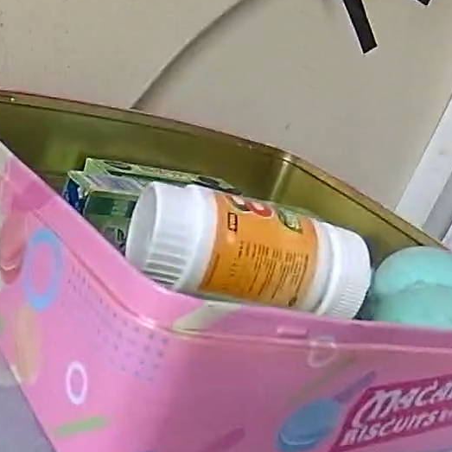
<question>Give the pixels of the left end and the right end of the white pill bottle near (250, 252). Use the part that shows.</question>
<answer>(129, 225) and (370, 284)</answer>
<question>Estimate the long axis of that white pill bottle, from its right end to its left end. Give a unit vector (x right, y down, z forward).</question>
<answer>(-0.92, -0.22, -0.33)</answer>
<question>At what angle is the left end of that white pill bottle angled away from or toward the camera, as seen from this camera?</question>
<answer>23 degrees toward</answer>
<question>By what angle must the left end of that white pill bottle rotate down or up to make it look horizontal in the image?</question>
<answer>turn it 14 degrees down</answer>
